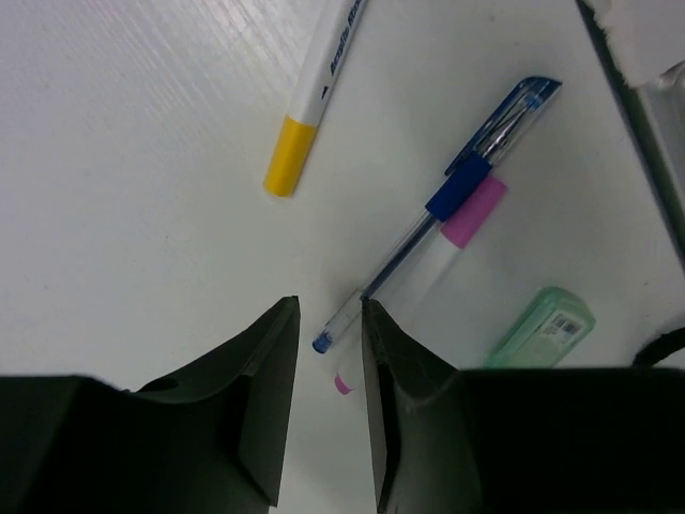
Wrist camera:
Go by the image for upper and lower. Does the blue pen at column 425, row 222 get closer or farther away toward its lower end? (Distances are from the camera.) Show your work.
Ends: lower column 315, row 350; upper column 551, row 75
Axis, upper to lower (right, down, forward): x=-0.57, y=0.72, z=0.39
Result: farther away
